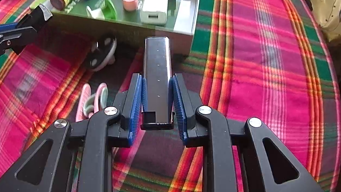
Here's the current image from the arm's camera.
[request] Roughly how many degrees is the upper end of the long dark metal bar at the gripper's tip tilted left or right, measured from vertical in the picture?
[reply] Left by 2 deg
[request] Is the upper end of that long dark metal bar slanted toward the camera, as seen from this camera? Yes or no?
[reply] No
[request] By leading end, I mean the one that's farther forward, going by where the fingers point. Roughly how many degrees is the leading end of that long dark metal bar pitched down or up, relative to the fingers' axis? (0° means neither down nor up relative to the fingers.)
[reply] Up by 34 deg
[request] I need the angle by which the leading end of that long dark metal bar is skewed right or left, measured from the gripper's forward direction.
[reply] Left by 2 deg
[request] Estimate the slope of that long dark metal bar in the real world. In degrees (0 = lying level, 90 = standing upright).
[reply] 1 deg
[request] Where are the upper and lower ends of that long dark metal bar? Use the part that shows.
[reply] (155, 36) and (158, 129)
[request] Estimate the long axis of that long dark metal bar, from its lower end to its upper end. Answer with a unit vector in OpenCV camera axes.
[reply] [-0.07, -0.93, 0.35]
